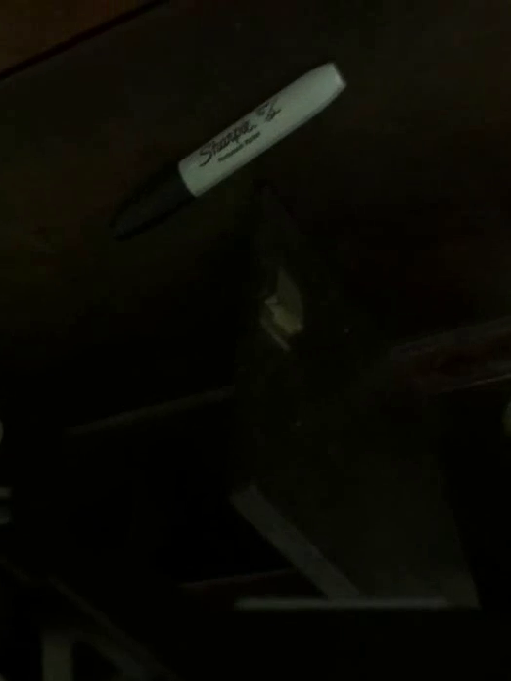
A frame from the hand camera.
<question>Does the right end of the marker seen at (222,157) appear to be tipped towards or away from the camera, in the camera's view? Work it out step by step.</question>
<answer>Ends: right (340,72); left (114,234)
Axis, left to right (right, down, forward): [0.82, -0.46, -0.34]
Result: Towards the camera</answer>
